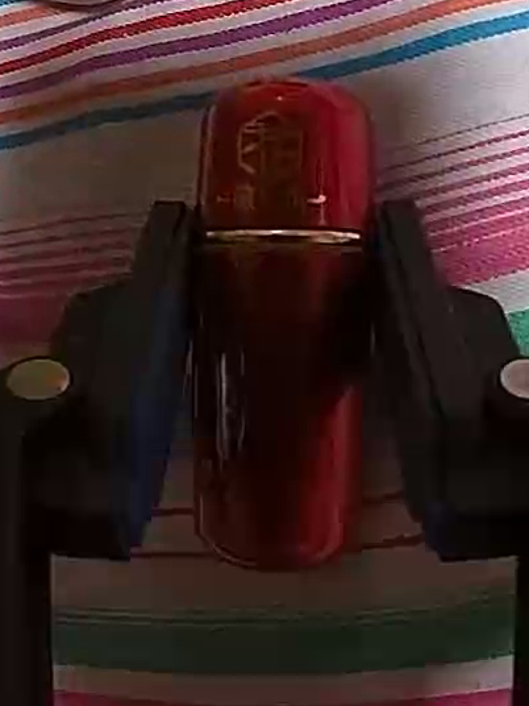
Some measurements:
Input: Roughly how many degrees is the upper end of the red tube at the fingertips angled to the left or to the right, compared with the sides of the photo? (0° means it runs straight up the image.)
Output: 2 degrees right
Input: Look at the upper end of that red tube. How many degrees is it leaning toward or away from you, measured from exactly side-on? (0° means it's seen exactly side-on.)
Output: 4 degrees toward
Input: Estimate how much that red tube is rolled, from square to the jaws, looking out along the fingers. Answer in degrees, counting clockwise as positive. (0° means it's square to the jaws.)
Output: 2
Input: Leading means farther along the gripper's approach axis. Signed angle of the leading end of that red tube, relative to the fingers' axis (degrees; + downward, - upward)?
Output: -56
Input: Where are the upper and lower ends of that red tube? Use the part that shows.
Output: (285, 80) and (269, 569)
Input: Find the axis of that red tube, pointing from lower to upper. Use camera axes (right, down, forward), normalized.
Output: [0.03, -0.99, -0.10]
